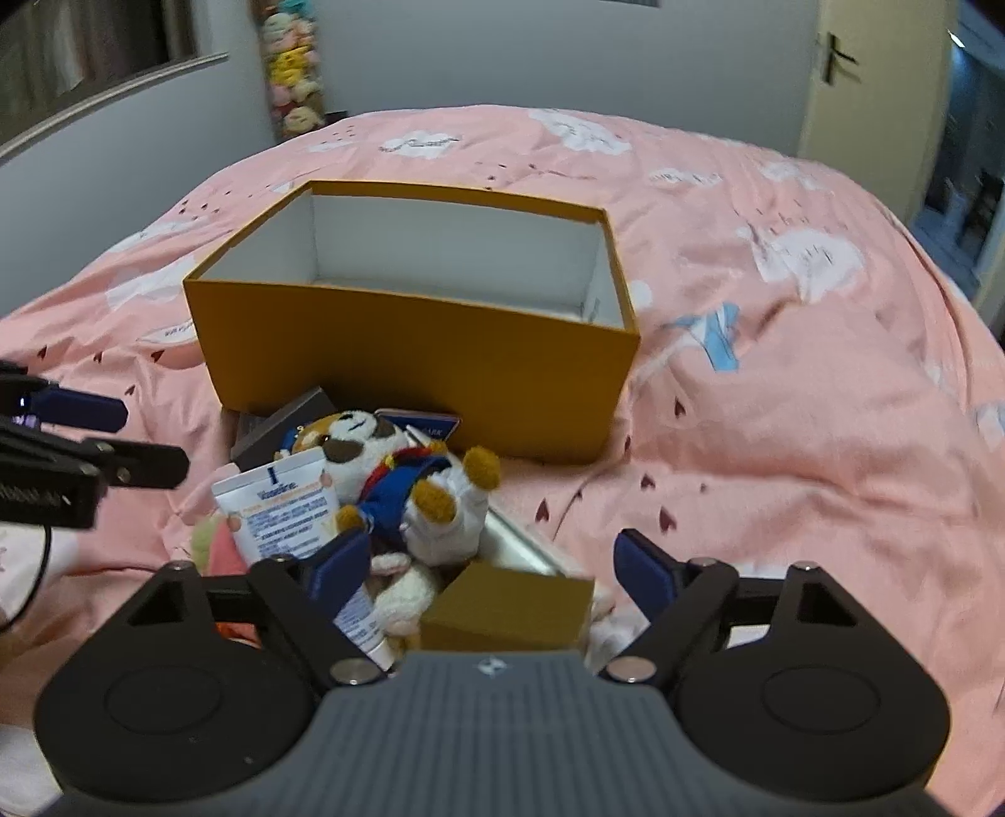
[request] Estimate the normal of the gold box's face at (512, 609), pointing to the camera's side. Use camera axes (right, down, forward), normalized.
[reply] x=0.04, y=-0.99, z=-0.14
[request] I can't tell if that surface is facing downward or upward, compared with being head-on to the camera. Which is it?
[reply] up
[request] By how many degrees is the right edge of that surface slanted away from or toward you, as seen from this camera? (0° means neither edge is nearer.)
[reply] 5 degrees away
